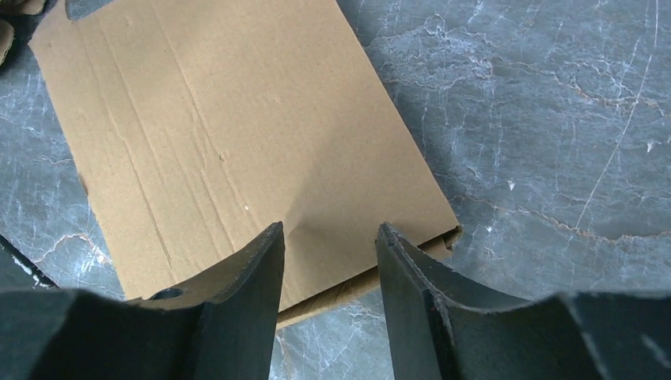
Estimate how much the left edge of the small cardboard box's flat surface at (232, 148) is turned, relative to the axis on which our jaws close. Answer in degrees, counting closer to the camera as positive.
-10
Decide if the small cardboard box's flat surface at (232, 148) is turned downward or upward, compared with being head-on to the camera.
up
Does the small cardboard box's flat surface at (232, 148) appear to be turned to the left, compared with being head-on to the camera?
yes
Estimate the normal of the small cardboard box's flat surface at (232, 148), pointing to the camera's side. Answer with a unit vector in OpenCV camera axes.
x=-0.17, y=-0.09, z=-0.98
